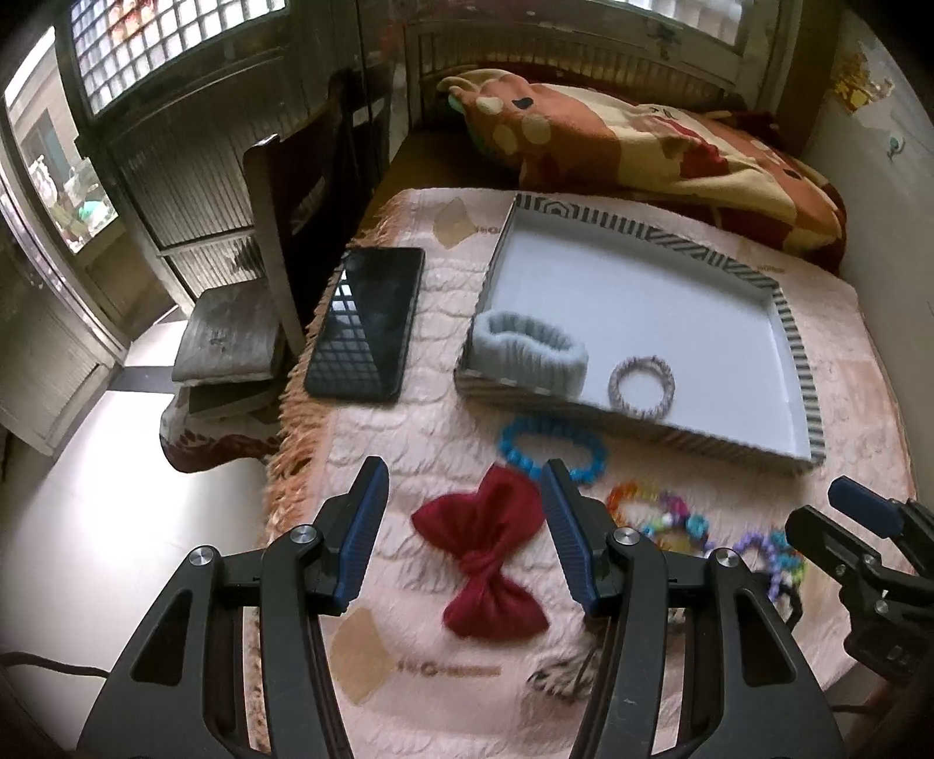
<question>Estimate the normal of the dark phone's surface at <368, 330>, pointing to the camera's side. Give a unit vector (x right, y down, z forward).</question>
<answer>[0.03, -0.49, -0.87]</answer>
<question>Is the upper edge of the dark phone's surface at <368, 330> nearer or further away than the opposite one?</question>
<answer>Further away</answer>
